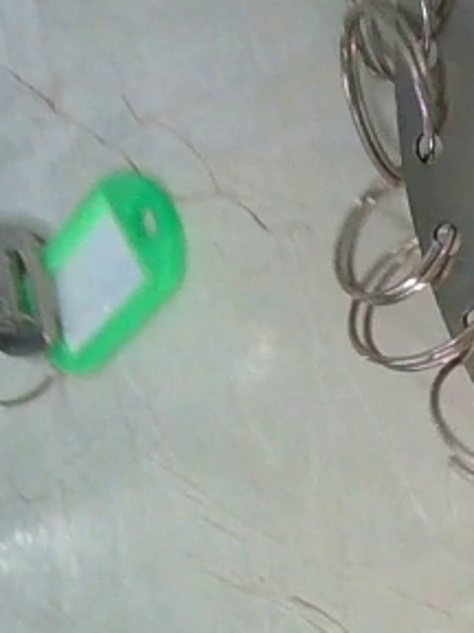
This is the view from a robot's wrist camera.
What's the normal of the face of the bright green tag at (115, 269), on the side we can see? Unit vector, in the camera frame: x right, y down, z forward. x=-0.77, y=0.15, z=-0.63
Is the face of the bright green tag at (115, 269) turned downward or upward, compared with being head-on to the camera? Down
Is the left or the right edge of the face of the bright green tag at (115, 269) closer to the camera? The right edge
